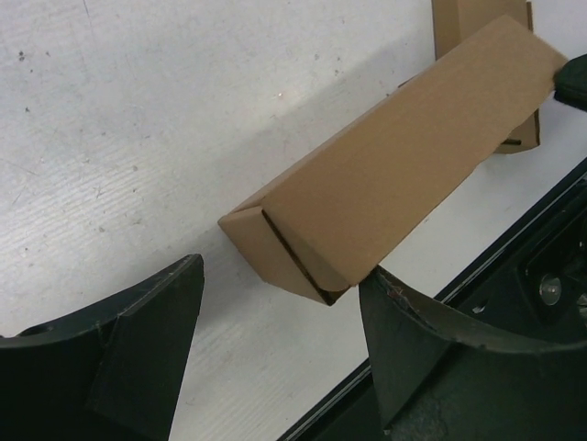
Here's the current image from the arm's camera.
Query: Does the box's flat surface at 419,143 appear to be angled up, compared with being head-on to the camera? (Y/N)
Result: Y
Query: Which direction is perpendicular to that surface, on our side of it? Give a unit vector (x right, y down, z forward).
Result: [0.11, -0.44, -0.89]
